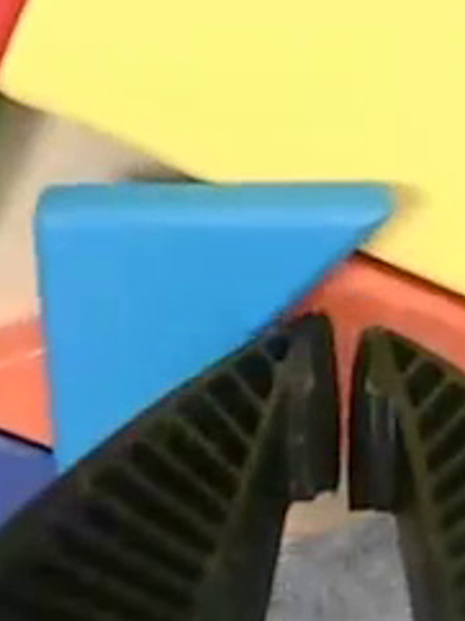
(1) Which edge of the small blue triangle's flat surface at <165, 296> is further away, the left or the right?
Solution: left
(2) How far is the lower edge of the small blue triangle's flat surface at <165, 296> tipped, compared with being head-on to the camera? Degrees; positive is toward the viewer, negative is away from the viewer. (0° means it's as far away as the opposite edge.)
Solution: -26
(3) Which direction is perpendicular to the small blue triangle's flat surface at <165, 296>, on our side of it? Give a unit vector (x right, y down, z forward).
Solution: [-0.09, 0.45, -0.89]
